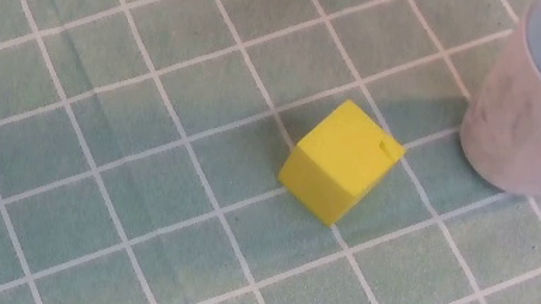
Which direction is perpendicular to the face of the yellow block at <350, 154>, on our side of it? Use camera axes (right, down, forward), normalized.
x=0.22, y=-0.45, z=-0.87

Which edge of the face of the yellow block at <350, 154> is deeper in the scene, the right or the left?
the right edge

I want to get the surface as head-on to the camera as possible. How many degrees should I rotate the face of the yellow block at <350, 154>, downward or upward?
turn it 28° downward

